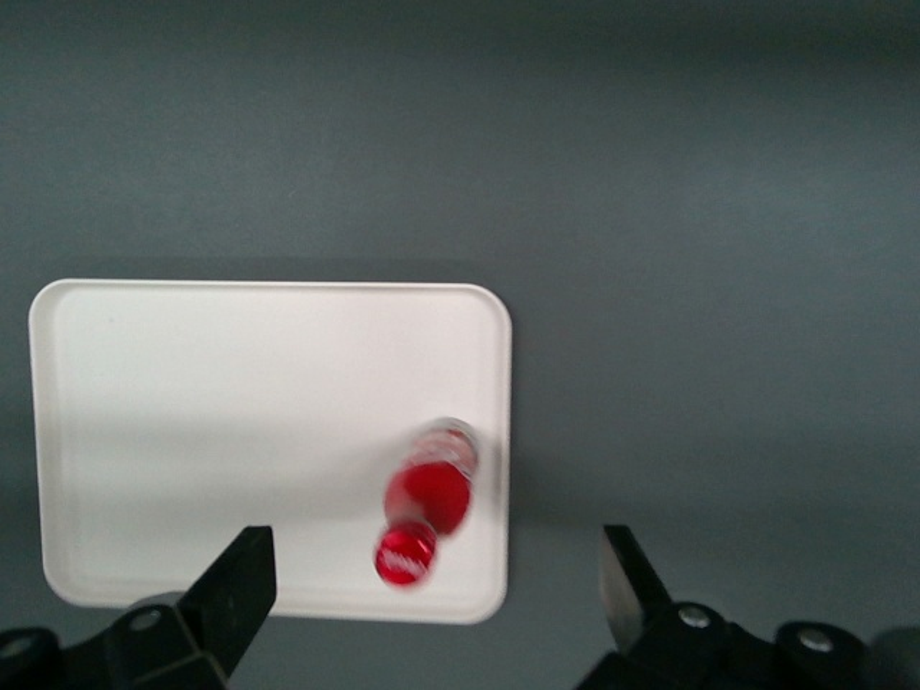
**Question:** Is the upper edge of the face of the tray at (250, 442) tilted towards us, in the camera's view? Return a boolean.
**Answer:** True

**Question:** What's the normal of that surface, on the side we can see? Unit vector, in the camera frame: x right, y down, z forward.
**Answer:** x=-0.07, y=0.09, z=-0.99

